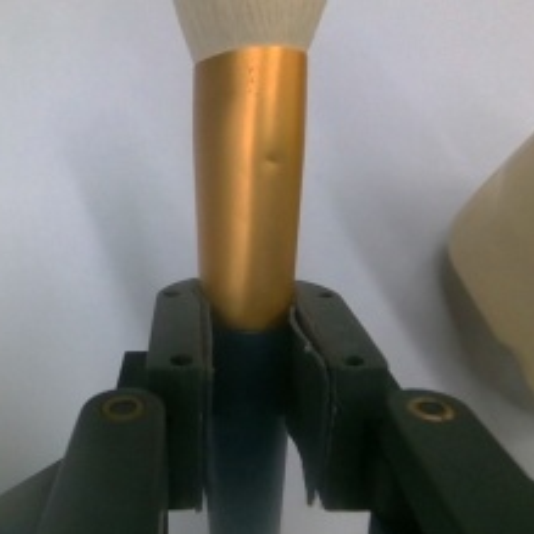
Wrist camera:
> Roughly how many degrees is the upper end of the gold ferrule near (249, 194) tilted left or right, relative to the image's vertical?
right by 1 deg
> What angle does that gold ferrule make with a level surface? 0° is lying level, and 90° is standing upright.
35 deg
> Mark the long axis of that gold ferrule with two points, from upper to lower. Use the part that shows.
(252, 47) and (247, 329)
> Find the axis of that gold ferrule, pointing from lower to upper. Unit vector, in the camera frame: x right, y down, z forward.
(0.02, -0.97, -0.23)
